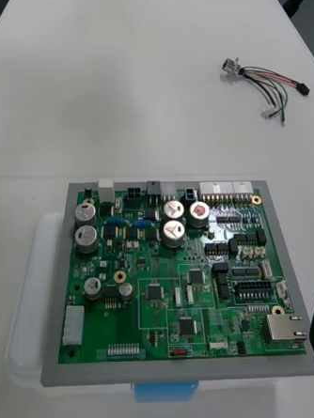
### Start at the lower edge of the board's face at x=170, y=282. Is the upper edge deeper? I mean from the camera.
Yes.

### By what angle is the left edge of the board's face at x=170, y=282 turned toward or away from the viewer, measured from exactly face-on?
4° toward.

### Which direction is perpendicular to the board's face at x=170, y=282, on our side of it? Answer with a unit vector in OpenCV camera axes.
x=0.04, y=-0.53, z=-0.85

